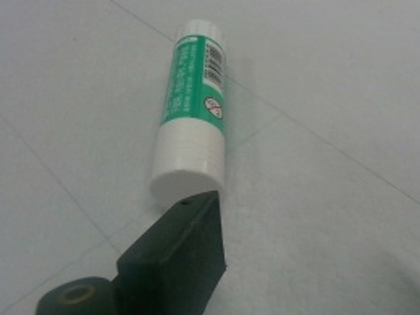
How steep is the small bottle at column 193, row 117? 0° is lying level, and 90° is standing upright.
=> 1 deg
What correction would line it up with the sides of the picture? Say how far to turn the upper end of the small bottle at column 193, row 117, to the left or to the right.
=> turn it 4 deg left
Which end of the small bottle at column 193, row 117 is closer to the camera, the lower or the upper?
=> lower
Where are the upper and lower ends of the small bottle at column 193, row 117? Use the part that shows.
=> column 201, row 20 and column 186, row 208
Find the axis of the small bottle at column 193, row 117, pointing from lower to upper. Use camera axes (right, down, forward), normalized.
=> x=0.04, y=-0.77, z=0.64
